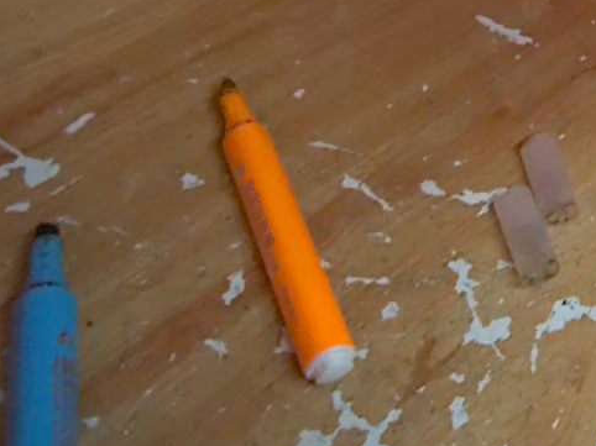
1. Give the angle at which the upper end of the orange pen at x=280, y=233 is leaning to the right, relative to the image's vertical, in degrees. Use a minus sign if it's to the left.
-20
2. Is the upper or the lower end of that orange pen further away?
upper
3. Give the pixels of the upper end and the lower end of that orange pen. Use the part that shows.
x=224, y=82 and x=335, y=381
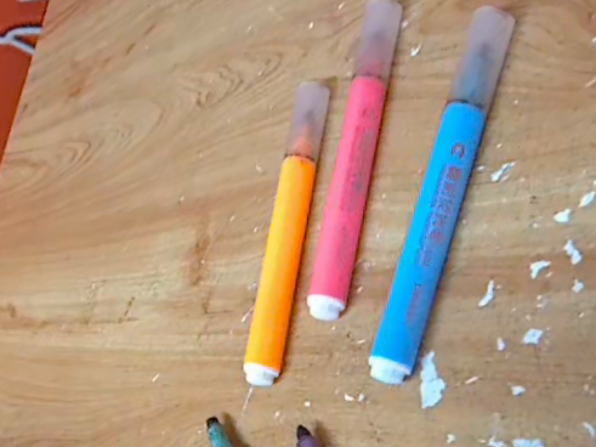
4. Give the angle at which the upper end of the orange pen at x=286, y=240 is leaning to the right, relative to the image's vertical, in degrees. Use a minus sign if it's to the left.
11
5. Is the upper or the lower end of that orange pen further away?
upper
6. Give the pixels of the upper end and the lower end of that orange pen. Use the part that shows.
x=316, y=82 and x=258, y=386
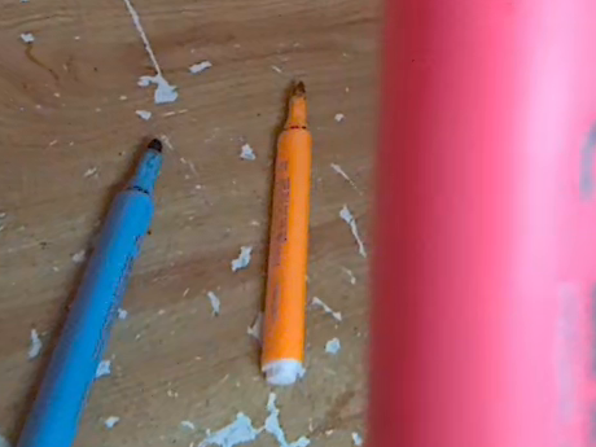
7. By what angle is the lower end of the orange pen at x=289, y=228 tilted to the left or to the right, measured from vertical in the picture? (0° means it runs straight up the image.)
3 deg left
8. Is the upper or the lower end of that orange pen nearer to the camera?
lower
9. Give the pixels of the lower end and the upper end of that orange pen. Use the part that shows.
x=282, y=385 and x=297, y=83
